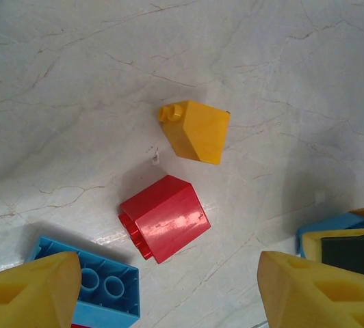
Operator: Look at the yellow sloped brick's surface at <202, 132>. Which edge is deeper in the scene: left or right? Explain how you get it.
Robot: Normal (right, down, forward): [0.42, 0.13, -0.90]
Result: the right edge
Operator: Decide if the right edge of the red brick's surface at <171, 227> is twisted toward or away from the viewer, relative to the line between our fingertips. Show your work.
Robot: Normal (right, down, forward): [0.44, 0.12, -0.89]
Line between the fingertips: [1.00, -0.01, 0.06]
Result: away from the viewer
